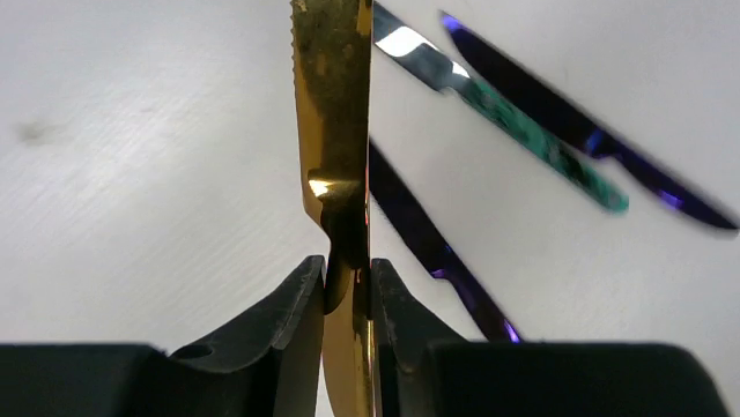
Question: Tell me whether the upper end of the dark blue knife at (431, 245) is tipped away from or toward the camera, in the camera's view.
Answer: toward

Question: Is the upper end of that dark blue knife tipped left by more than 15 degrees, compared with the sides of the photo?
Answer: yep

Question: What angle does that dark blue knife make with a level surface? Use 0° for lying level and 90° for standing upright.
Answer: 1 degree

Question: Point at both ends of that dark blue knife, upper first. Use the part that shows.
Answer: (357, 150) and (510, 346)

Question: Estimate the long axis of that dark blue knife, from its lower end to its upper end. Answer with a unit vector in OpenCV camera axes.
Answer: [-0.61, -0.76, -0.24]

